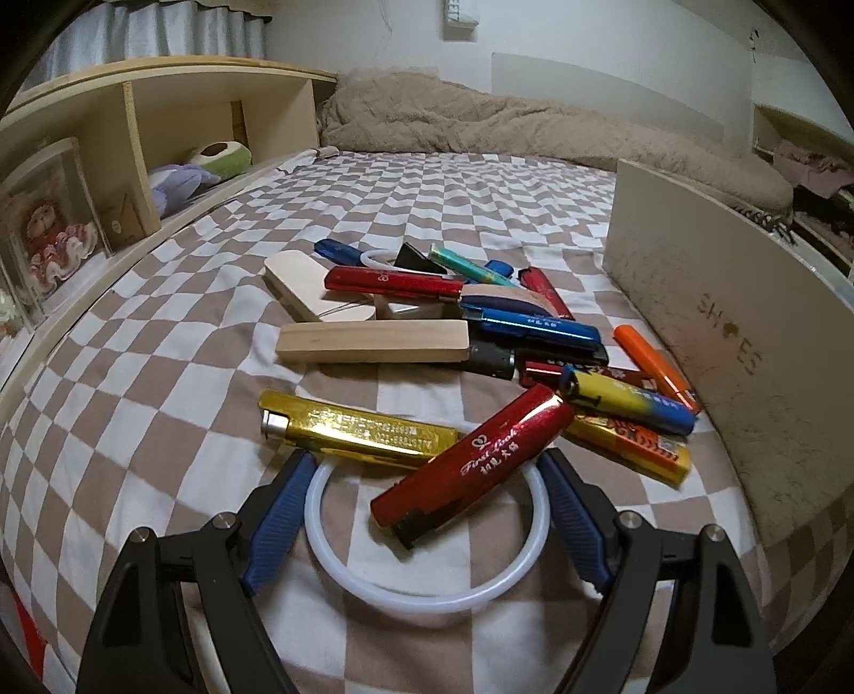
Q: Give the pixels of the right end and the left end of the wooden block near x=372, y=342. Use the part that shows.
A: x=468, y=342 and x=276, y=344
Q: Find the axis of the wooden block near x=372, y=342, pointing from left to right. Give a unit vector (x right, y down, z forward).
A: (1.00, 0.00, -0.01)
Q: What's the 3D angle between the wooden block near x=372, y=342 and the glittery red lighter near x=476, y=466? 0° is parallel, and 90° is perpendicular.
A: 35°
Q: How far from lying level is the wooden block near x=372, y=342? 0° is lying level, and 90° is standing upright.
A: 3°
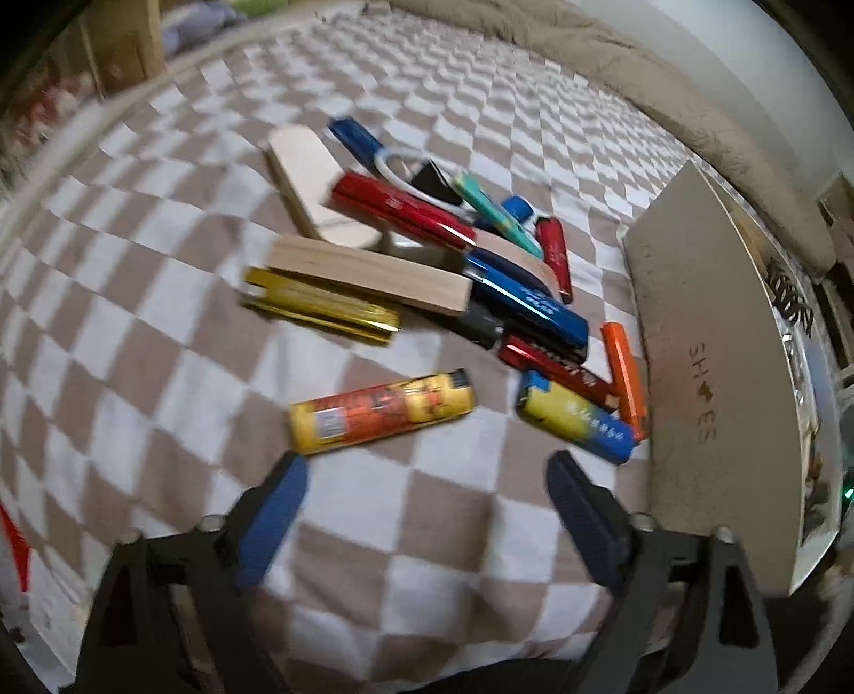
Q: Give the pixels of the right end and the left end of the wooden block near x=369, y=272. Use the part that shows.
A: x=469, y=300 and x=268, y=250
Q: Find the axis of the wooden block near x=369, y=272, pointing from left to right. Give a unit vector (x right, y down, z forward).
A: (0.96, 0.26, 0.11)
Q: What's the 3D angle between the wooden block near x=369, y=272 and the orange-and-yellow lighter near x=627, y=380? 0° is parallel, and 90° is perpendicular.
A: 76°
